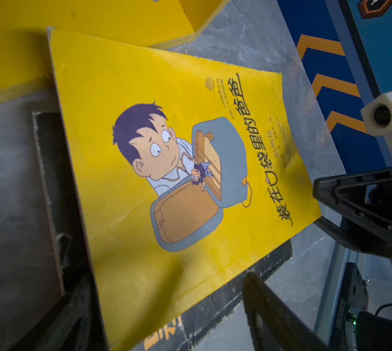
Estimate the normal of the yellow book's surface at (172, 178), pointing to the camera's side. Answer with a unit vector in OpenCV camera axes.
(0.63, -0.19, -0.75)
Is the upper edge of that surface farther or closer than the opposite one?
Farther
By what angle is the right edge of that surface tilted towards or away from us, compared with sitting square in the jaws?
Away from us by 31 degrees
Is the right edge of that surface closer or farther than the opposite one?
Farther
